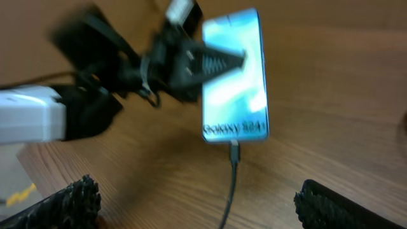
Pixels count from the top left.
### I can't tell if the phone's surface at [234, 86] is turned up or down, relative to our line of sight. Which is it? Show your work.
Normal (right, down, forward): (-0.30, -0.22, -0.93)
Result: up

